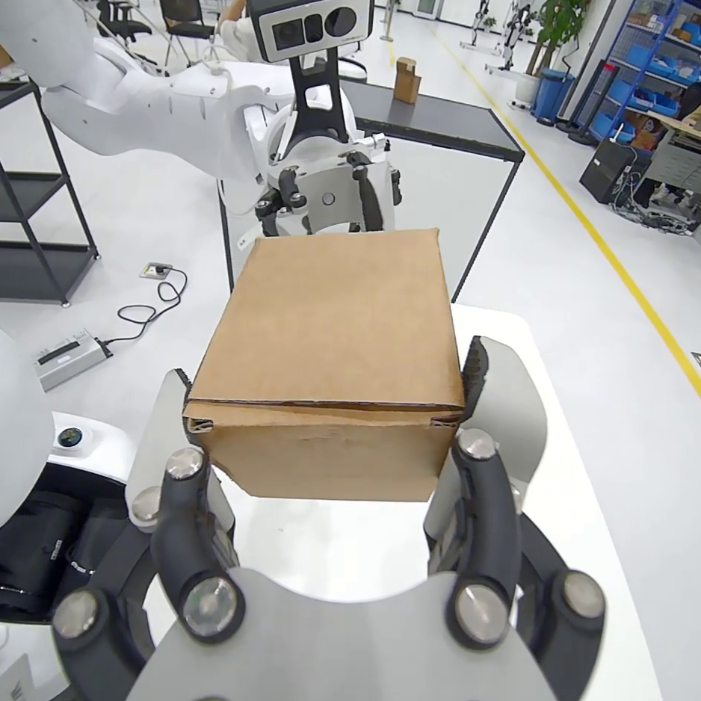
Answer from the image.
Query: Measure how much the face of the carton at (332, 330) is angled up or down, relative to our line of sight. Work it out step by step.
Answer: Normal (right, down, forward): (-0.08, -0.67, -0.74)
Result: Up by 45°
